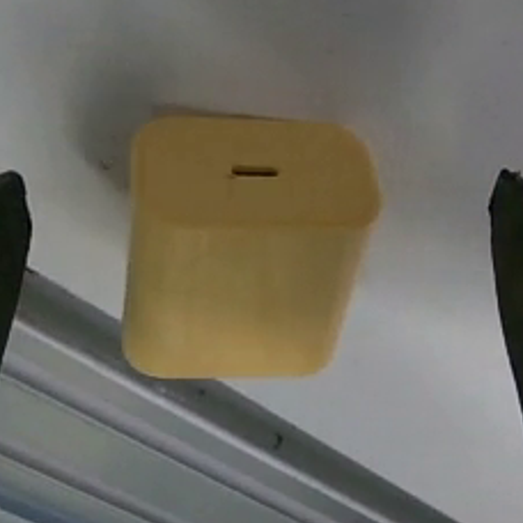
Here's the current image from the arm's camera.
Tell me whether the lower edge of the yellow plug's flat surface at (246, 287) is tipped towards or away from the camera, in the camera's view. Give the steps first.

Normal (right, down, forward): (0.09, 0.73, -0.68)
Result: away from the camera

